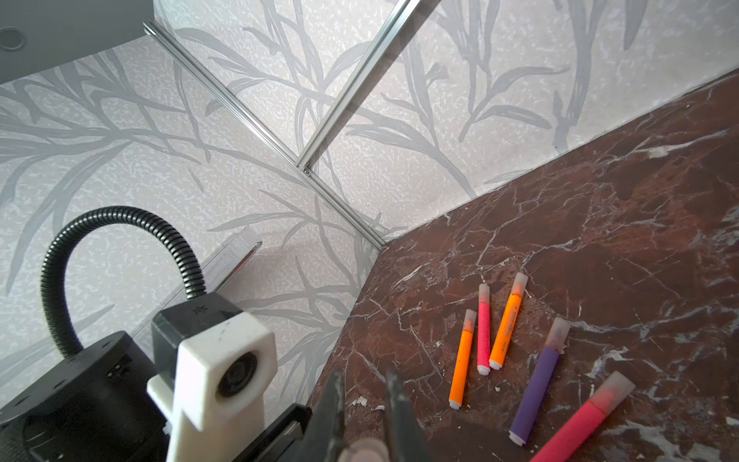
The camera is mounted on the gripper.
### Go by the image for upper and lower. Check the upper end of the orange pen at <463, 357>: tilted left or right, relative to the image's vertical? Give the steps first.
Ends: upper <471, 309>; lower <453, 409>
Result: right

